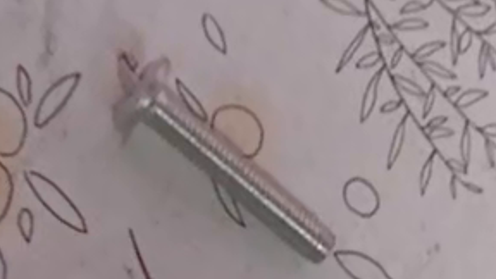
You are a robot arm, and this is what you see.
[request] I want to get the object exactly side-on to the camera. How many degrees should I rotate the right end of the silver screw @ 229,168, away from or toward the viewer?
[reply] turn it 9° toward the viewer
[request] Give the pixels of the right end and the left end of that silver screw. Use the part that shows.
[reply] 330,255 and 125,77
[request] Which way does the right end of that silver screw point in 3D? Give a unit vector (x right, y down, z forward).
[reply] [0.77, 0.62, 0.16]
